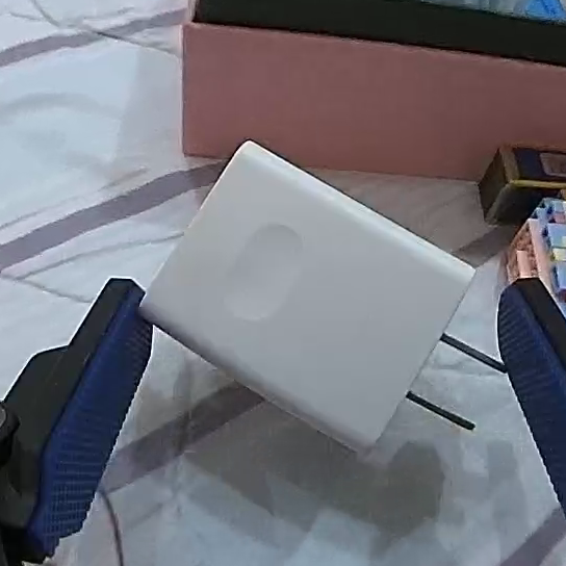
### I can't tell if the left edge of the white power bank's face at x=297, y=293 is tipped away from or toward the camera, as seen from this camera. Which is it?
Away

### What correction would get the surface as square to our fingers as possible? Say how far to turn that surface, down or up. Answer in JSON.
{"turn": "down", "degrees": 31}

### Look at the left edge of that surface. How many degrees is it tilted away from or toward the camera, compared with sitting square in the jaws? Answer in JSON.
{"direction": "away", "degrees": 8}

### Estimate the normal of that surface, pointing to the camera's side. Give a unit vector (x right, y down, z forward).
(-0.18, -0.03, -0.98)

